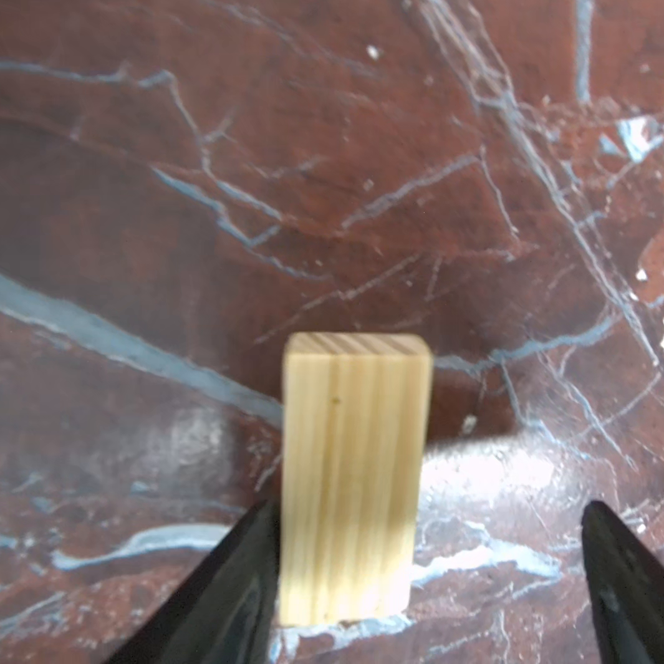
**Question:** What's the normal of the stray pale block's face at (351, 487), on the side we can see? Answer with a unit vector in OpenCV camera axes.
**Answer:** x=-0.07, y=0.29, z=-0.95

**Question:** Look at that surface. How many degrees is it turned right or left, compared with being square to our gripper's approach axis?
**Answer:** right by 9°

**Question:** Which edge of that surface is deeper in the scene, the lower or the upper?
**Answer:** the lower edge

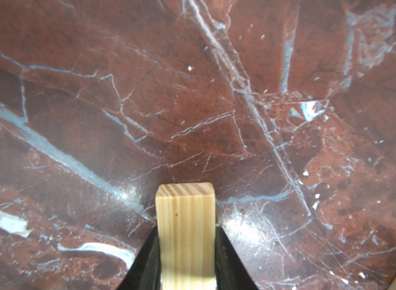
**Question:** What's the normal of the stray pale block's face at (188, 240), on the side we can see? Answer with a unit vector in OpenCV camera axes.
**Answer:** x=0.07, y=0.13, z=-0.99

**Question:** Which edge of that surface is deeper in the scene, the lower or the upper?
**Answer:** the lower edge

